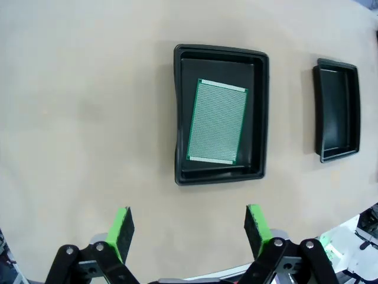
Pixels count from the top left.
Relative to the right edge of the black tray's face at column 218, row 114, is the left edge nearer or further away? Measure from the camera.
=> Nearer.
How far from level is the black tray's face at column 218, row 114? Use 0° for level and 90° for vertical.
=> 1°.
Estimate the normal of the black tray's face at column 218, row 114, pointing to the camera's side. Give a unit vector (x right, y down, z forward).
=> x=0.19, y=0.15, z=-0.97
